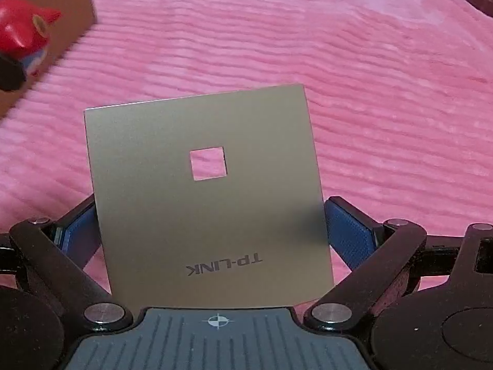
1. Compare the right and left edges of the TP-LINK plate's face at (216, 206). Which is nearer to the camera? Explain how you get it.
Normal (right, down, forward): [0.27, -0.01, -0.96]
Result: Left.
